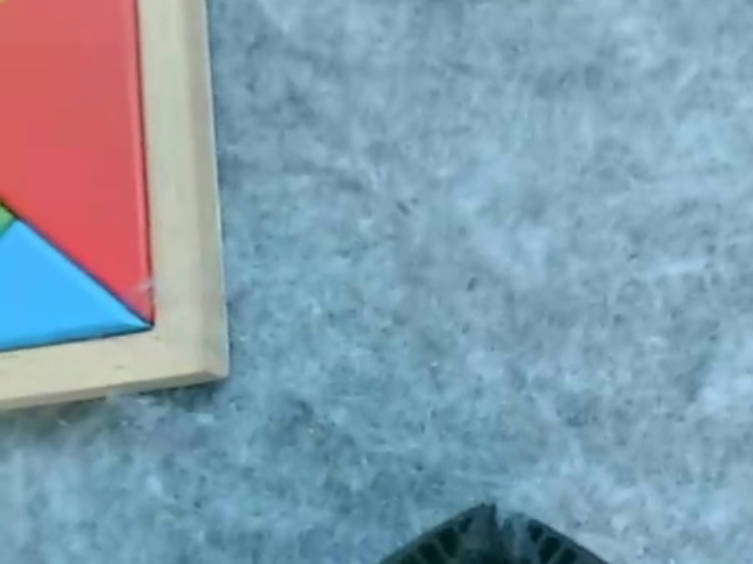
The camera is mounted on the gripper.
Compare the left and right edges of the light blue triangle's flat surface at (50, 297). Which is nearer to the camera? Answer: right
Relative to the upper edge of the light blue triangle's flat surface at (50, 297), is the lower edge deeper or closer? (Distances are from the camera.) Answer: closer
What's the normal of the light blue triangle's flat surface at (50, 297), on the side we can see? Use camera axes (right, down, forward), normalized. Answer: [-0.28, -0.24, -0.93]
